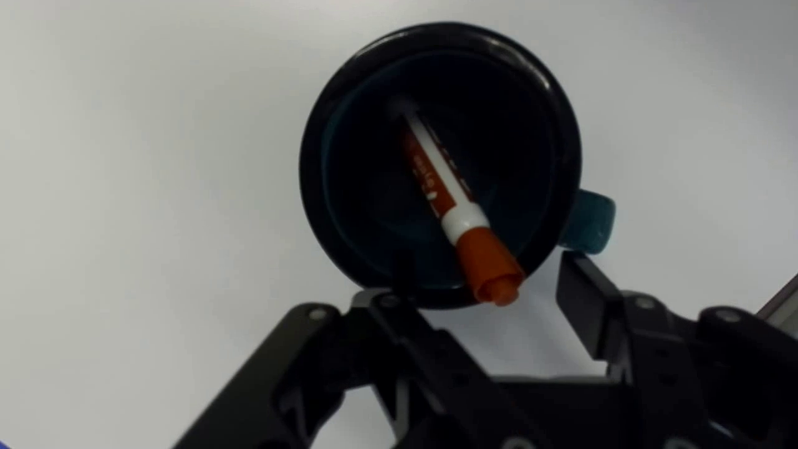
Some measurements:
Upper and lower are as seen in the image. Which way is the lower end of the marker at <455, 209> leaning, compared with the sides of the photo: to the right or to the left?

Right.

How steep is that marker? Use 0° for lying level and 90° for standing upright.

47 deg.

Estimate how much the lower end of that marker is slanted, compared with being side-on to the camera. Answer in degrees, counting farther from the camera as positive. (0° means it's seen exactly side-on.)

-40

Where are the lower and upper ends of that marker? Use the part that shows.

<510, 303> and <402, 117>

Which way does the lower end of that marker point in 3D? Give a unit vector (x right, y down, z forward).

[0.32, 0.70, -0.63]

